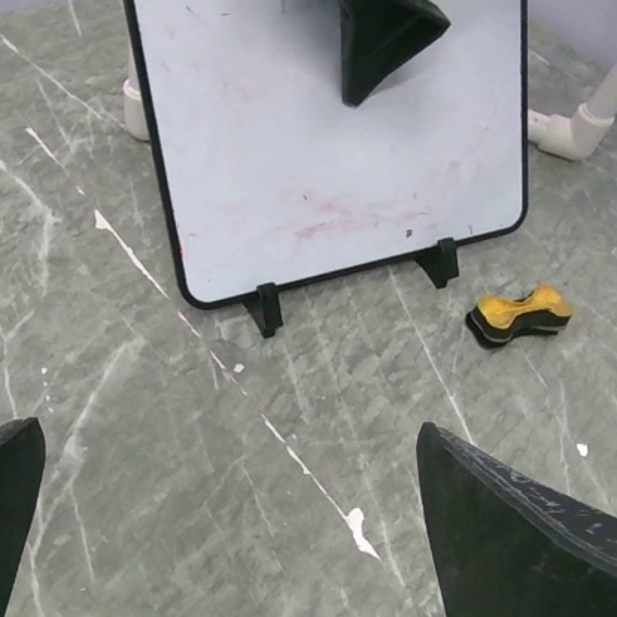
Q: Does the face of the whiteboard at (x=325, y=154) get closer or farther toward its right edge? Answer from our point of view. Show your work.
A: Normal (right, down, forward): x=0.46, y=0.19, z=-0.87
Result: Farther.
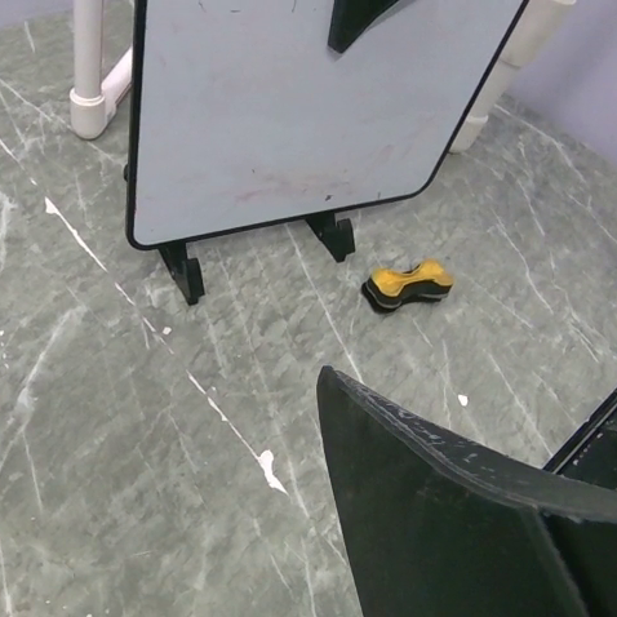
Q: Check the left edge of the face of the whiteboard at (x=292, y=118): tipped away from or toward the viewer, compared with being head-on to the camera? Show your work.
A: Normal (right, down, forward): x=0.50, y=0.72, z=-0.48
Result: Toward the viewer.
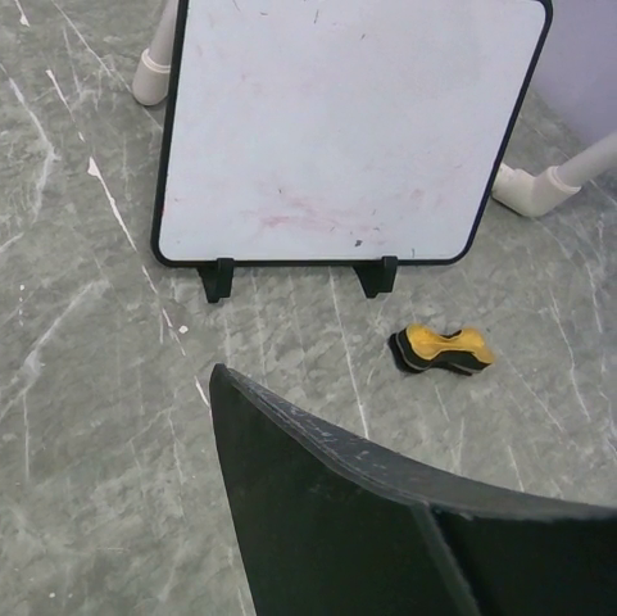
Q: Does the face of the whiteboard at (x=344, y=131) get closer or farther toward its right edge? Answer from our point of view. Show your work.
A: Normal (right, down, forward): x=0.54, y=0.39, z=-0.74
Result: Farther.
